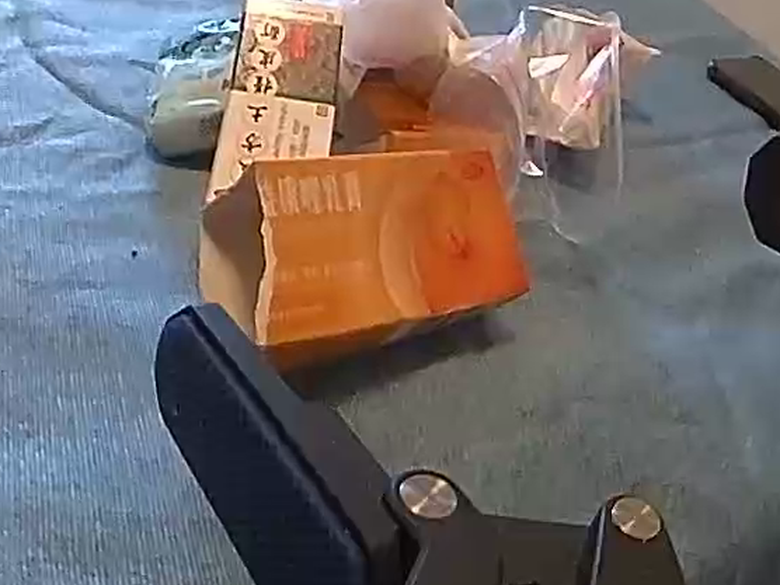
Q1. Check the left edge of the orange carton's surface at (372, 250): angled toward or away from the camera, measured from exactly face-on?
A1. toward

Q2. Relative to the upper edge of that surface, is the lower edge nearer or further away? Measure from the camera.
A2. nearer

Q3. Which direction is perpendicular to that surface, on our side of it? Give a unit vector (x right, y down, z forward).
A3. [0.67, -0.20, -0.72]

